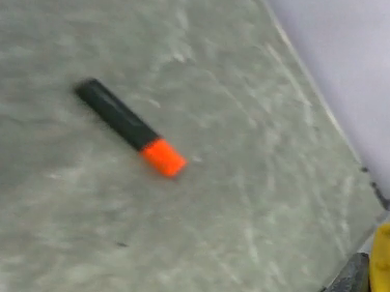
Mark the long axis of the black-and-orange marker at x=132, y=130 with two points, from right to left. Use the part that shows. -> x=178, y=172 and x=81, y=82
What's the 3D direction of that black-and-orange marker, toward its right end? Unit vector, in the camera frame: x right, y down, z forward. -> [0.67, 0.74, 0.05]
